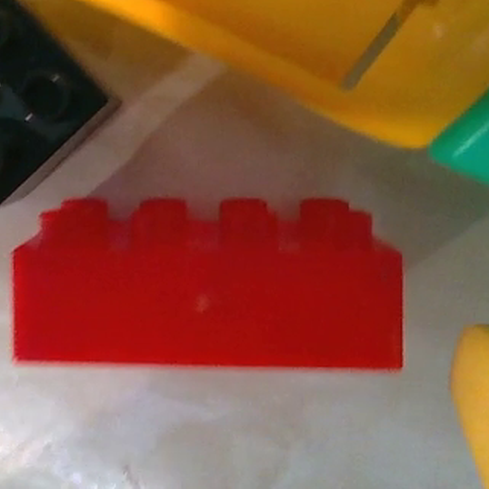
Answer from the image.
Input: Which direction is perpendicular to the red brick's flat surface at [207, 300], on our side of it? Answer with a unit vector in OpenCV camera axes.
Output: x=0.07, y=0.17, z=-0.98
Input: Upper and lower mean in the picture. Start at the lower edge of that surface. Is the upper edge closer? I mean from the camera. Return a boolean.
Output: True
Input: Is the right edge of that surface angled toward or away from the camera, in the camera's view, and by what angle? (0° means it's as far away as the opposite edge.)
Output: 0°.
